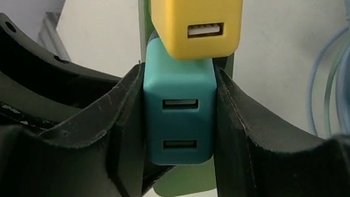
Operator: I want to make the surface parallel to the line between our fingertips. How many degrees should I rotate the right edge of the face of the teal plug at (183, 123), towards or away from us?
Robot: 0 deg
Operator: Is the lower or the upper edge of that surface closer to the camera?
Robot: upper
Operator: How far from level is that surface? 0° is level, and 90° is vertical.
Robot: 50 deg
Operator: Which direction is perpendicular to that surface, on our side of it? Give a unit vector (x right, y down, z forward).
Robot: [-0.02, 0.45, -0.89]
